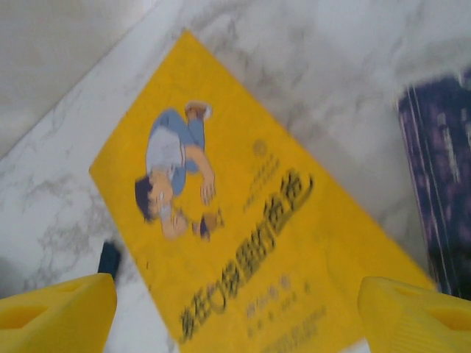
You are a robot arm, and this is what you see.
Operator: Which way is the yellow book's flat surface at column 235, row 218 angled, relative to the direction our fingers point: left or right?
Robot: Left
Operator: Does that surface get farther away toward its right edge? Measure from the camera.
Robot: No
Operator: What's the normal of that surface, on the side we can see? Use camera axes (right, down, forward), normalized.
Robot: [-0.51, -0.11, -0.85]
